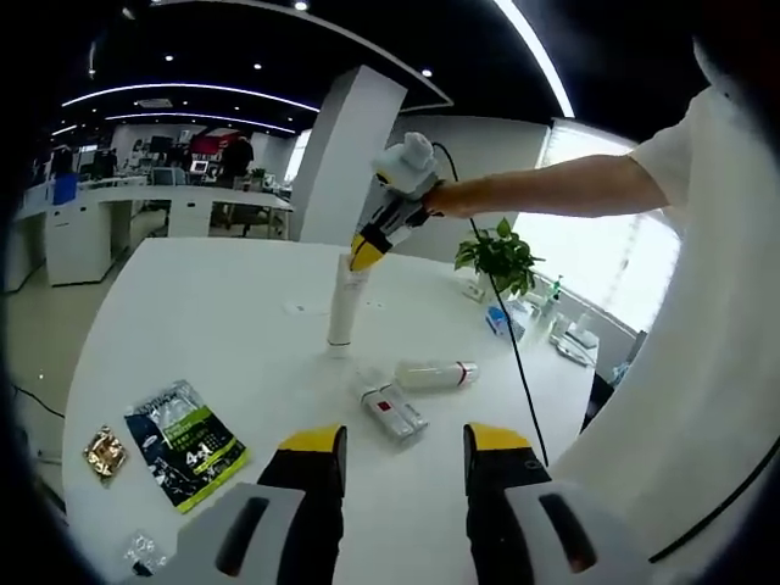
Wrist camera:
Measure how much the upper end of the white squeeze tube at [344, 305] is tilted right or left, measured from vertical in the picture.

right by 11 degrees

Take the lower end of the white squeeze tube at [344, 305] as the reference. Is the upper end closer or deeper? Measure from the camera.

closer

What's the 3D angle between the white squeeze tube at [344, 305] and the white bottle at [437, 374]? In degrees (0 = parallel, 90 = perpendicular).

90 degrees

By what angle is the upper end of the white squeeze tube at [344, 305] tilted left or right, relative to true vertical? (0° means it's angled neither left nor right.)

left by 3 degrees

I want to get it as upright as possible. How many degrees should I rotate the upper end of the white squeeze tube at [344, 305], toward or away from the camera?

turn it away from the camera by 1 degree

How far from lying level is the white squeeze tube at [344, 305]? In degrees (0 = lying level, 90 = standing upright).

87 degrees

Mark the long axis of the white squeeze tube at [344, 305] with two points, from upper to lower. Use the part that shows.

[355, 255] and [335, 356]

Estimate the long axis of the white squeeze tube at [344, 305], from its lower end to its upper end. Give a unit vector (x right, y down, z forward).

(0.26, -0.90, -0.36)

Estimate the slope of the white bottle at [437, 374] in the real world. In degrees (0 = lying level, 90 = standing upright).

3 degrees

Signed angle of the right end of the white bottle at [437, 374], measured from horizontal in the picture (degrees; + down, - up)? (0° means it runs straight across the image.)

-2

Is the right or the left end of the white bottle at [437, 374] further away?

the right end

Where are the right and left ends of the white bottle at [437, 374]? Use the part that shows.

[478, 372] and [395, 376]

